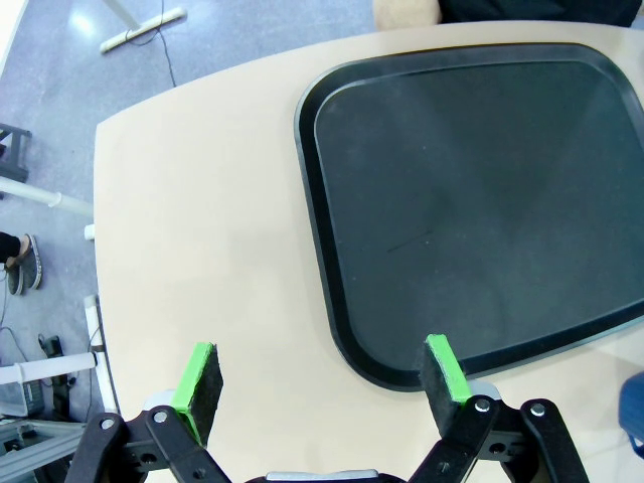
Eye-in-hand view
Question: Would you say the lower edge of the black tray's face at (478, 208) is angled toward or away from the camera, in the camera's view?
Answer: Toward the camera.

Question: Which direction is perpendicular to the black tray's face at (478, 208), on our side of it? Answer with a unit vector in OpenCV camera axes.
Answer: (-0.13, -0.14, -0.98)

